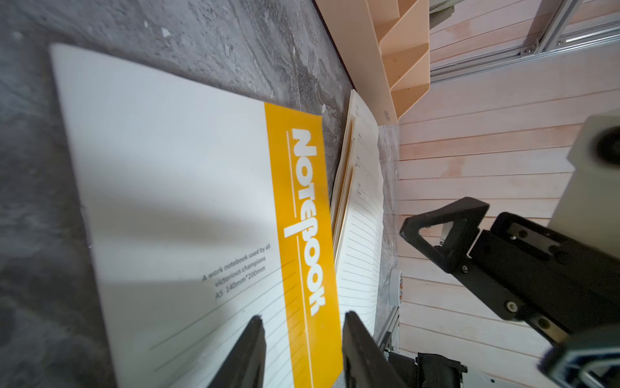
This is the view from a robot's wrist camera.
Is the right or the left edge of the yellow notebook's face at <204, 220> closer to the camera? left
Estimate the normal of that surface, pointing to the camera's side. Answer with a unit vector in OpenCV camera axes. x=0.85, y=-0.02, z=-0.53
